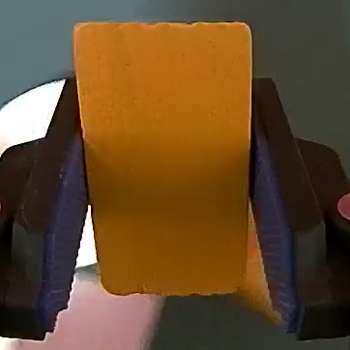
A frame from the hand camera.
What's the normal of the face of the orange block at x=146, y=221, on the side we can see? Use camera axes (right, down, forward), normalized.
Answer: [-0.04, 0.54, -0.84]
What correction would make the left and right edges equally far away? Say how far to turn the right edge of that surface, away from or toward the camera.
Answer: turn it away from the camera by 6 deg
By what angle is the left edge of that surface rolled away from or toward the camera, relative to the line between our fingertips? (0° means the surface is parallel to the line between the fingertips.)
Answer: away by 3 deg
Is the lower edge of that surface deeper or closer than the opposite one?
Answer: deeper
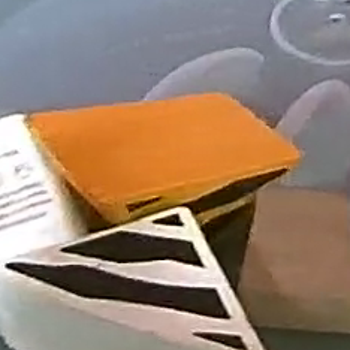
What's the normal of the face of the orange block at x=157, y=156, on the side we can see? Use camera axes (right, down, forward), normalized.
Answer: [0.27, -0.70, -0.66]
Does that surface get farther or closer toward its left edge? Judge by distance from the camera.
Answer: closer
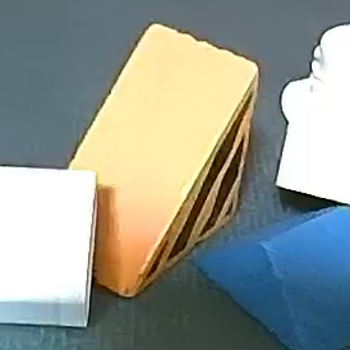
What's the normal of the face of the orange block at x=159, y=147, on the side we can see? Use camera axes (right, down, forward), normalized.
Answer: [-0.32, -0.36, -0.87]
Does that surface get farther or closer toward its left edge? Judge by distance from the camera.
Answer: farther
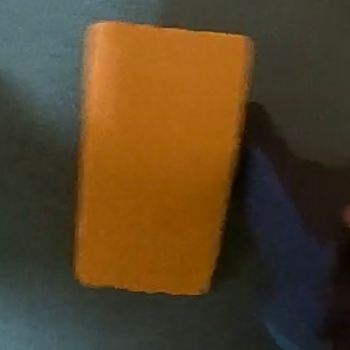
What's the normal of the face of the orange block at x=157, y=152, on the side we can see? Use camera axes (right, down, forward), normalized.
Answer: [-0.01, 0.34, -0.94]
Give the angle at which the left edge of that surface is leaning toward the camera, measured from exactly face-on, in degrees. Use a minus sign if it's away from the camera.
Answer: -2
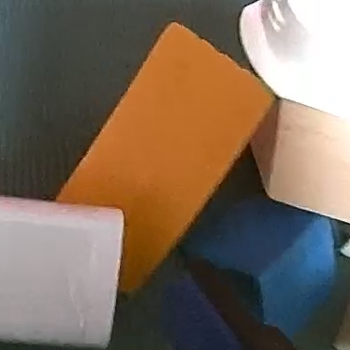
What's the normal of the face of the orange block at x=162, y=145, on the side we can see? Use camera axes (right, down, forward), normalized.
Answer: [-0.18, 0.03, -0.98]
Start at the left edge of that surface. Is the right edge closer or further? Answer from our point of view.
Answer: closer
